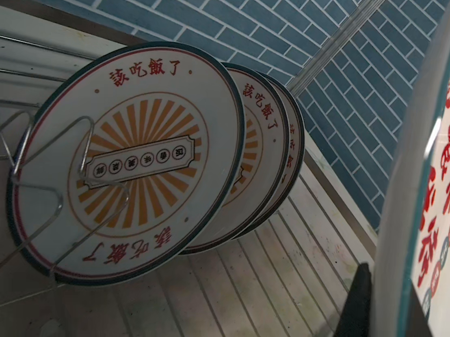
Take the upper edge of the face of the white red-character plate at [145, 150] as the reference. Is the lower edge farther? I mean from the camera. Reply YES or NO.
NO
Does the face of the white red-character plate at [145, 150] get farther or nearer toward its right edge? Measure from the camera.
nearer
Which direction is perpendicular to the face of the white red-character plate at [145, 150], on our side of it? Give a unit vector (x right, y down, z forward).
(-0.48, -0.18, -0.86)
